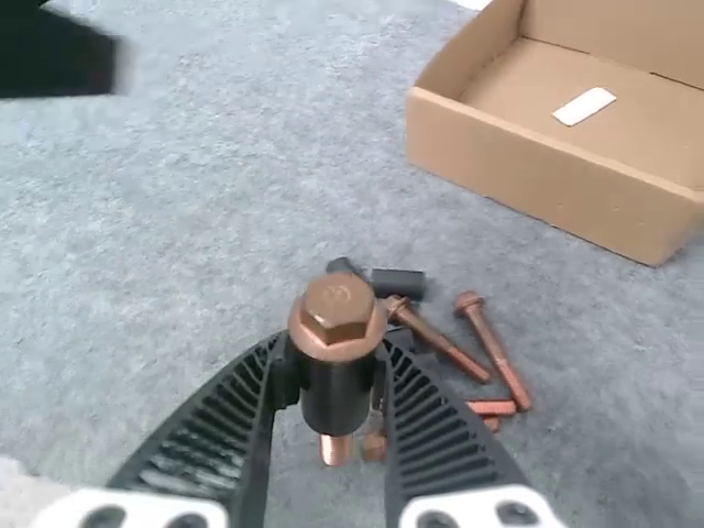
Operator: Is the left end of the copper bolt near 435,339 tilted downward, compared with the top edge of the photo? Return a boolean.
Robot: False
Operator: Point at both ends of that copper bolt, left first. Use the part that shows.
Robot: 386,299 and 488,380
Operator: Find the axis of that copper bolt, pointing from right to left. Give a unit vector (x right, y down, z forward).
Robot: (-0.74, -0.58, 0.34)
